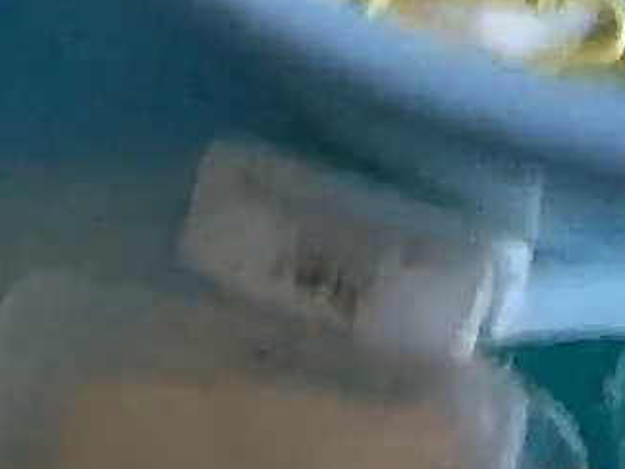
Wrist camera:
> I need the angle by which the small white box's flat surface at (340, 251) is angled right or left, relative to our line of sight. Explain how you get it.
Normal (right, down, forward): [-0.23, -0.11, -0.97]
Result: 12° left
